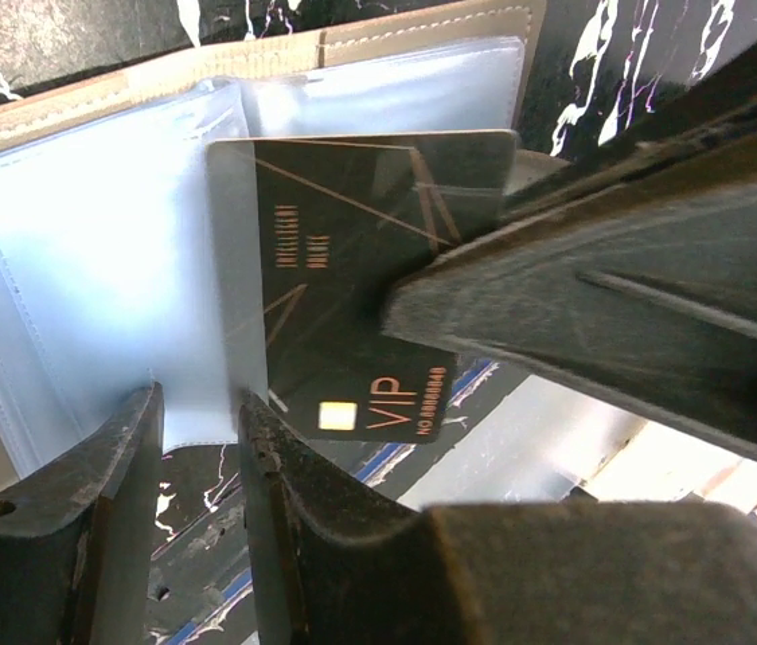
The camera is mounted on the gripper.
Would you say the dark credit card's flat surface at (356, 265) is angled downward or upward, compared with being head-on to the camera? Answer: down
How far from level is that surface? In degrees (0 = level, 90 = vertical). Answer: 49°
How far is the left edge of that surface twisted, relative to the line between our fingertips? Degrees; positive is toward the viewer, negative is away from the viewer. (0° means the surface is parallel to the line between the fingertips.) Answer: -15
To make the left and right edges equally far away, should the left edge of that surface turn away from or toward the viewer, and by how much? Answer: turn it toward the viewer by 3°
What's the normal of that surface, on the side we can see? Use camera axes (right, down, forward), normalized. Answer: [-0.02, 0.55, -0.84]
